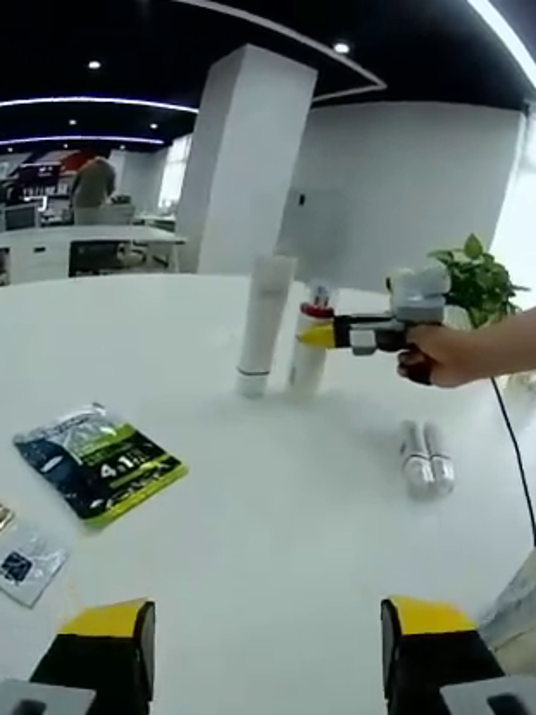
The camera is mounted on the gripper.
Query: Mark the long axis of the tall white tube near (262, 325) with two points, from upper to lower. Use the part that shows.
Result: (277, 255) and (247, 396)
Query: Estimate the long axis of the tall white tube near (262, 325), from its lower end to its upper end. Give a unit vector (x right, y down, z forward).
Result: (0.20, -0.93, -0.31)
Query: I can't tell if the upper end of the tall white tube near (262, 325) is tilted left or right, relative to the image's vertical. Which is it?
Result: Right.
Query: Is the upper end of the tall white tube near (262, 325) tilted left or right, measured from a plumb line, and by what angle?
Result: 0°.
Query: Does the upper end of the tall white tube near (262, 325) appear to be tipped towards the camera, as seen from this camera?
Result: Yes.
